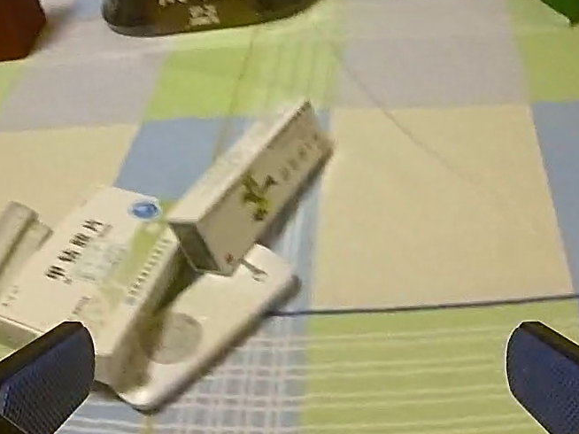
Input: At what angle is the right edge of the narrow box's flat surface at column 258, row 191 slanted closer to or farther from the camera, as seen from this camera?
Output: Farther by 49 degrees.
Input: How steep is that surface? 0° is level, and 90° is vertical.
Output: 68 degrees.
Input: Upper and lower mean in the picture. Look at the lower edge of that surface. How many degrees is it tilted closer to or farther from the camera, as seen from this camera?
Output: Closer by 4 degrees.
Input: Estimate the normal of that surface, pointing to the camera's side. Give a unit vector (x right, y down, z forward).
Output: [0.78, -0.02, -0.63]
